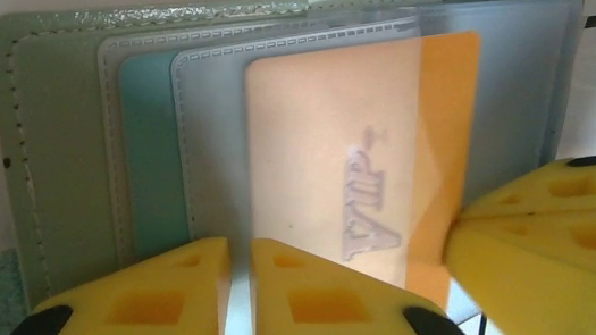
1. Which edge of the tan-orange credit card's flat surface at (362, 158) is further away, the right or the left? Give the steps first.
Normal (right, down, forward): [0.53, 0.35, -0.77]
Result: right
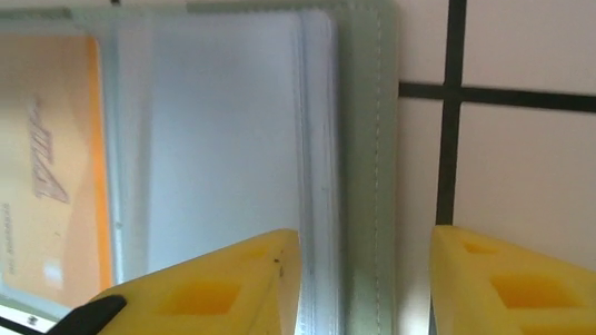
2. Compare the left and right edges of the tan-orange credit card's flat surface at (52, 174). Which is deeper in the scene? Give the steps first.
Normal (right, down, forward): [-0.49, 0.26, -0.83]
Result: left
